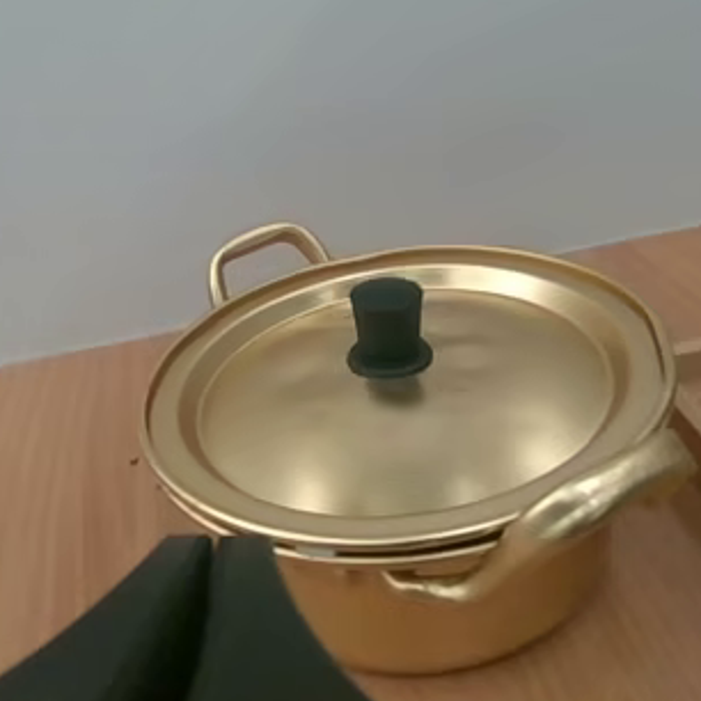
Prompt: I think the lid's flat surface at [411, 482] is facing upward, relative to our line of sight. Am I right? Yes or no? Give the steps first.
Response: Normal (right, down, forward): [-0.16, -0.85, -0.51]
Result: yes

